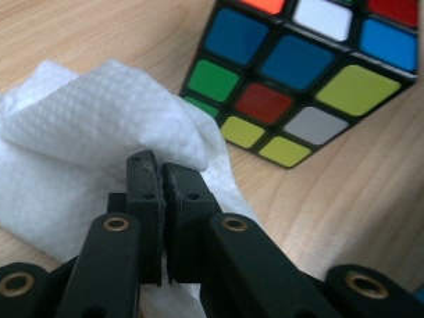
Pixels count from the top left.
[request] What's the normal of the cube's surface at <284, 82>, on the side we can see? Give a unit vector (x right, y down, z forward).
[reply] [-0.26, 0.79, -0.56]
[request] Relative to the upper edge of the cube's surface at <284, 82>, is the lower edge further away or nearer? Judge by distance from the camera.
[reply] further away
